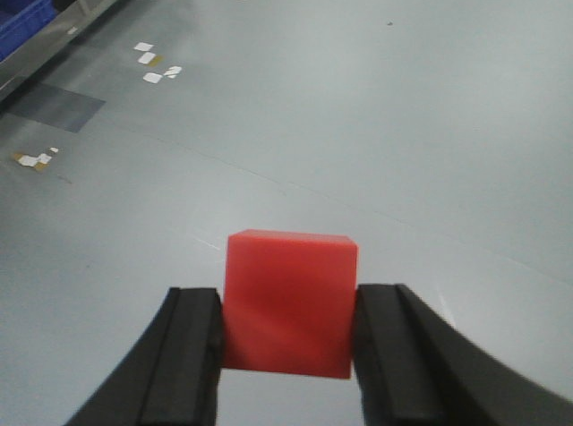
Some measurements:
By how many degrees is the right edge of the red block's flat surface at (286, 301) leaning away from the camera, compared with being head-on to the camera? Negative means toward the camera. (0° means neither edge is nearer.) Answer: -2
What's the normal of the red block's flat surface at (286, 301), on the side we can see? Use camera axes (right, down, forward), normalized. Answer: x=-0.03, y=0.07, z=-1.00
